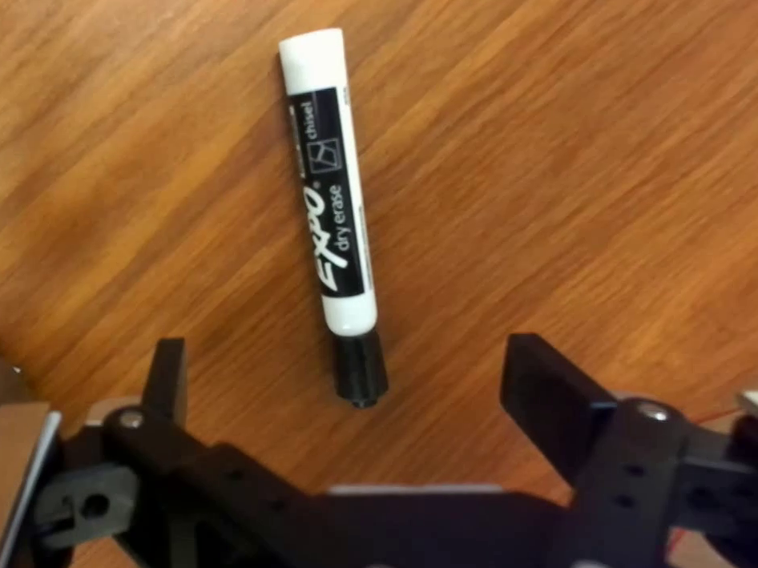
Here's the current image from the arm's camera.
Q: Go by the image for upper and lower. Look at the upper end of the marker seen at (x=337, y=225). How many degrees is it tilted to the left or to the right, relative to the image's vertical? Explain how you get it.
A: Ends: upper (x=309, y=32); lower (x=364, y=407)
Result: 8 degrees left
